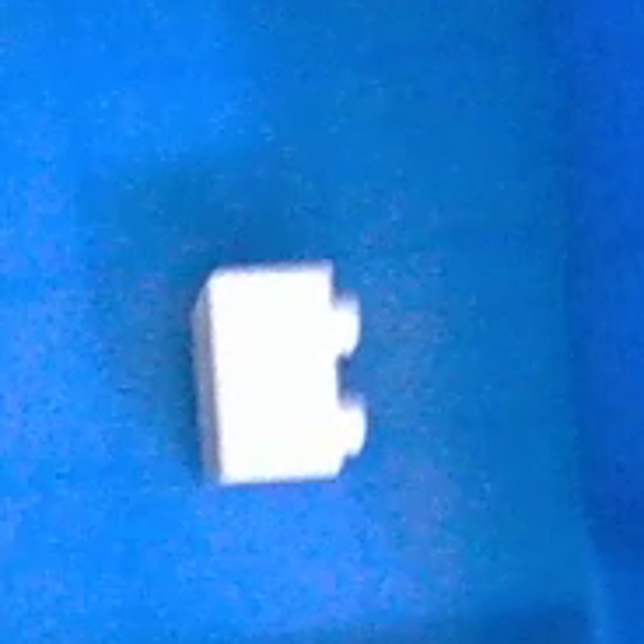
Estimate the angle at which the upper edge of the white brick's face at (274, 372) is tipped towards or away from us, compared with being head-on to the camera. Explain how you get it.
Normal (right, down, forward): [0.19, -0.11, -0.98]
Result: away by 4 deg
